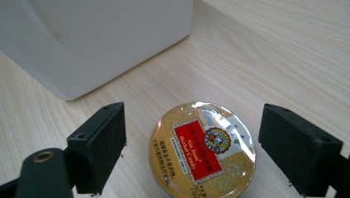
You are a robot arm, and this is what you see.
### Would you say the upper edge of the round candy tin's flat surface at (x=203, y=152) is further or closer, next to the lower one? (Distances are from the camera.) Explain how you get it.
Normal (right, down, forward): (-0.06, -0.55, -0.84)
Result: further

